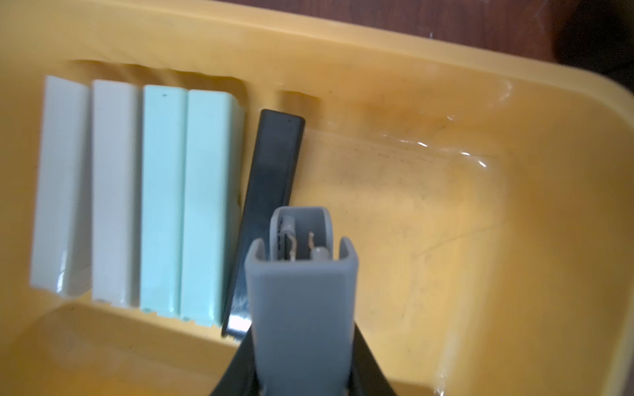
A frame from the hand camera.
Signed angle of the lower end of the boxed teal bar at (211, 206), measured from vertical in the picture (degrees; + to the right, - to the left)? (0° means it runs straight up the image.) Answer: -4
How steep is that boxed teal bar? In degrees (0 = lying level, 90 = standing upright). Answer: 3 deg
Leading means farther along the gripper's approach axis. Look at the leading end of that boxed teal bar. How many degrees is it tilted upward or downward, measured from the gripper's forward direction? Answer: 66 deg upward
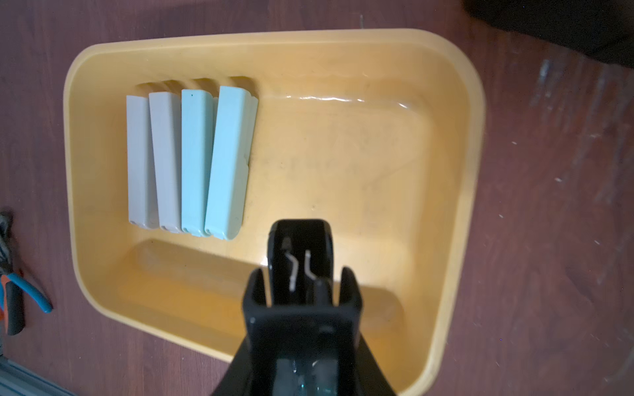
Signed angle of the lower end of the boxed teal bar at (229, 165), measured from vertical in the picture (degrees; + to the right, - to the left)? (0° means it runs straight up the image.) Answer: -6
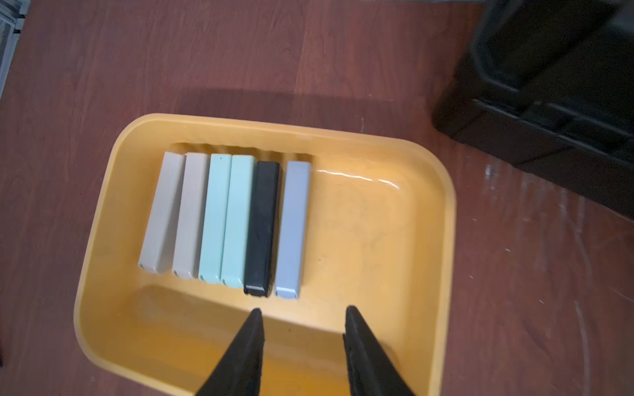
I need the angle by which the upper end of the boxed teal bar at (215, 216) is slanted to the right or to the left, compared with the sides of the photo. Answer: 6 deg to the right
